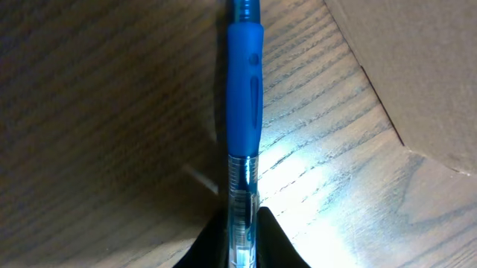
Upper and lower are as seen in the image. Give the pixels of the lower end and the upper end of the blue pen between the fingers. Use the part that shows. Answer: x=241, y=267 and x=246, y=0
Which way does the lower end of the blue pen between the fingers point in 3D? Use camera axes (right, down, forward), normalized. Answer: (-0.01, 0.97, 0.23)
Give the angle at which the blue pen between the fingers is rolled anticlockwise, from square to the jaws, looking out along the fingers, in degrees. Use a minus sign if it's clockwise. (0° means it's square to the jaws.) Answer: 0
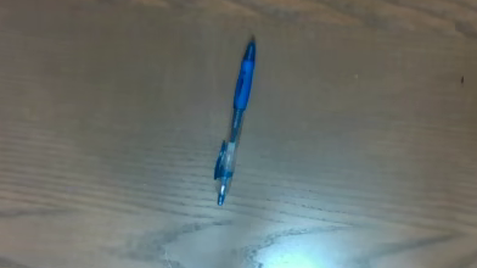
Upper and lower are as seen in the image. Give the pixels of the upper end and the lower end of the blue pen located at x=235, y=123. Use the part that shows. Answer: x=254, y=38 and x=218, y=204
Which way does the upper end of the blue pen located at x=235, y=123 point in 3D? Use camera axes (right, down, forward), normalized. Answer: (0.21, -0.96, -0.20)
